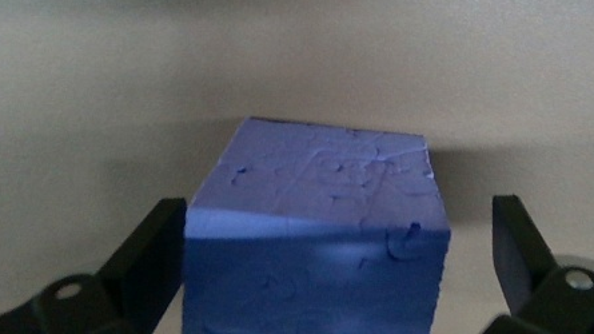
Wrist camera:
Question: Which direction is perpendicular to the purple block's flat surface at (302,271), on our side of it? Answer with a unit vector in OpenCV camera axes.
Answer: [-0.11, 0.41, -0.91]

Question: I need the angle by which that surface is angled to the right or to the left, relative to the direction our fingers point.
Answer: To the right by 1 degree.

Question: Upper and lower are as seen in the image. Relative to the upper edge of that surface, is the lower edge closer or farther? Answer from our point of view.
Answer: Farther.

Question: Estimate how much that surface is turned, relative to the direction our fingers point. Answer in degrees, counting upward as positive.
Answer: -1

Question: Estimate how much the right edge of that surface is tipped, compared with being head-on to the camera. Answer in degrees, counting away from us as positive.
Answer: -7

